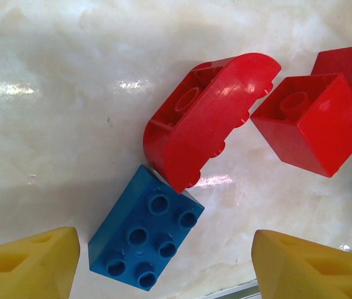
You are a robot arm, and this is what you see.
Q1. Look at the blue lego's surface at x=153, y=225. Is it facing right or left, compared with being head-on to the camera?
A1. Right

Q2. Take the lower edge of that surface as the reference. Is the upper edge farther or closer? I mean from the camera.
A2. Closer

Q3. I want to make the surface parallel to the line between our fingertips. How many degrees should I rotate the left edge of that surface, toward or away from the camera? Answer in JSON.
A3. {"turn": "away", "degrees": 16}

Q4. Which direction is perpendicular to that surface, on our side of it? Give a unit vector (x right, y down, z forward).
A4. x=0.31, y=0.21, z=-0.93

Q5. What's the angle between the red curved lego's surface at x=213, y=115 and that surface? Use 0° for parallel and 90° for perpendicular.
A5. 3 deg

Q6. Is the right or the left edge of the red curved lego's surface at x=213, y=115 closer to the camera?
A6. Left

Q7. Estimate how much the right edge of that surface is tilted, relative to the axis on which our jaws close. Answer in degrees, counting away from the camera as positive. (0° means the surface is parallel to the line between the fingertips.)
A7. 19

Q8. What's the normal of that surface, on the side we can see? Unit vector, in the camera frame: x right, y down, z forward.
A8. x=0.36, y=0.23, z=-0.90

